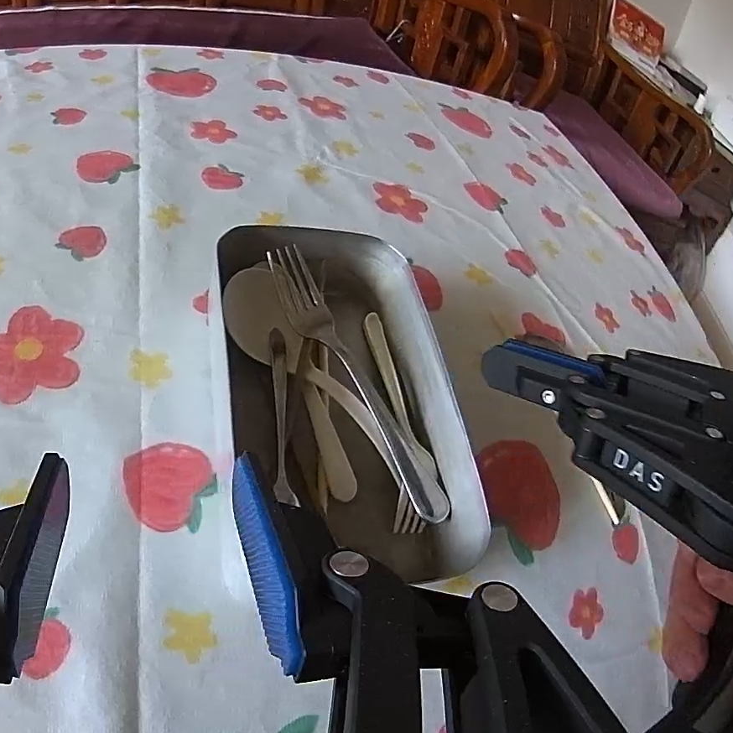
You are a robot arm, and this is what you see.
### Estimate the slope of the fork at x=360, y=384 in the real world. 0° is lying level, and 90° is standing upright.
2 degrees

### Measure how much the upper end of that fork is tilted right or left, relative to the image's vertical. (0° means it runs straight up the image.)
left by 33 degrees

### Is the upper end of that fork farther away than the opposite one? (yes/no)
yes

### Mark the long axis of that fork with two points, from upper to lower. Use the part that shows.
x=268, y=252 and x=442, y=521

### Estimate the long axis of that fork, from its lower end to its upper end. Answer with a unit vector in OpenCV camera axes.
(-0.55, -0.79, 0.27)

